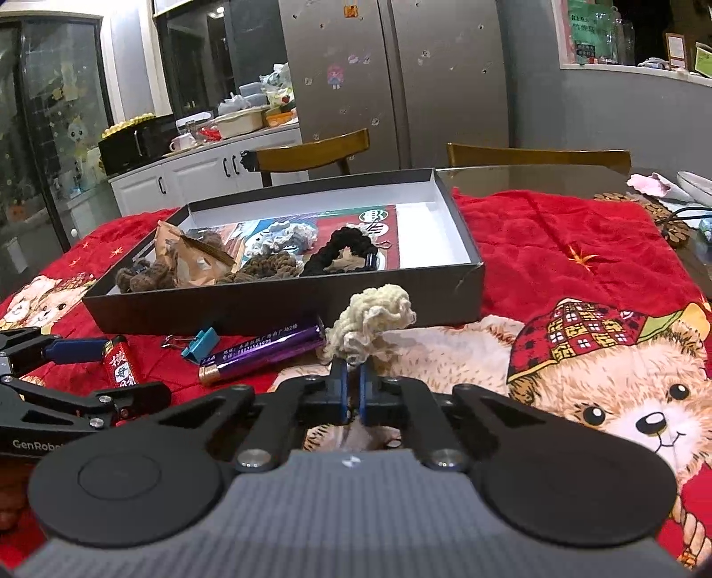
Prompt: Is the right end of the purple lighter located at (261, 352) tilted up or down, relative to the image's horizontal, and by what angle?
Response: Up by 21°

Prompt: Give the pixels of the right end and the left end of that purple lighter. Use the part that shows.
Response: (324, 327) and (198, 376)

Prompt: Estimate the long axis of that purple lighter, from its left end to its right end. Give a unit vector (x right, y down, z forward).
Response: (0.92, -0.38, 0.07)

